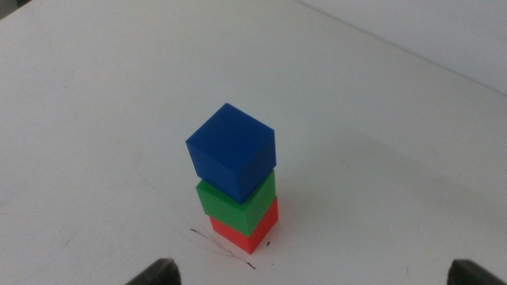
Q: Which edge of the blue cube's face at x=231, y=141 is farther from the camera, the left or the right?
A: left
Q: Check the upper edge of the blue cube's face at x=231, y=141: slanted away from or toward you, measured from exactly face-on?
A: away
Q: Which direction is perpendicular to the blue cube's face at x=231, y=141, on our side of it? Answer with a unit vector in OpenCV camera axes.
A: (-0.10, -0.53, -0.84)
